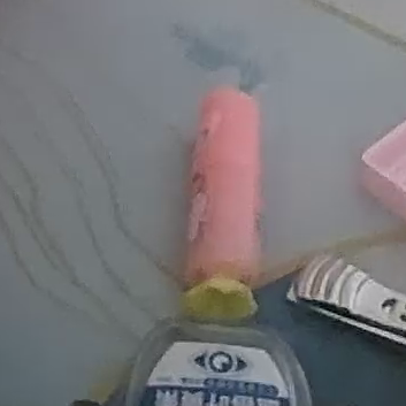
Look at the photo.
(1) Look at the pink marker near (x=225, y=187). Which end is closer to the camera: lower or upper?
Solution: lower
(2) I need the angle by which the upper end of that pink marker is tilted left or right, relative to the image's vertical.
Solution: right by 2°
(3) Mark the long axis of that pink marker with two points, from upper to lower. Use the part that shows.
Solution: (x=228, y=86) and (x=221, y=288)
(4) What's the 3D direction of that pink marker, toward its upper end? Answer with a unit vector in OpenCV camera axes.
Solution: (0.04, -0.78, 0.62)
